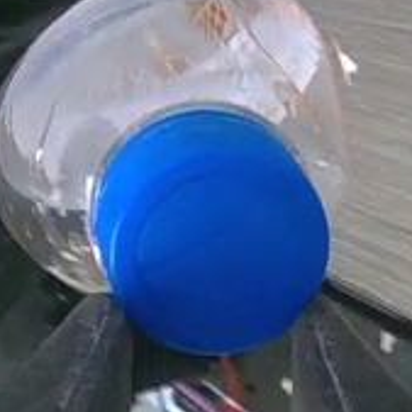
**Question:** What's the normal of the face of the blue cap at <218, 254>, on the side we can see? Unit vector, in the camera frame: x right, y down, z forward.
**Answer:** [0.07, 0.23, -0.97]

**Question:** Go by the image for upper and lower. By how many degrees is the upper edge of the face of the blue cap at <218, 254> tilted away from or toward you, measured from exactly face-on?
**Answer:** 16° toward

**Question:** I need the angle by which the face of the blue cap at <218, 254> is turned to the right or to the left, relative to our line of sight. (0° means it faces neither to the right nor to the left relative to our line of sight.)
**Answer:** 5° right

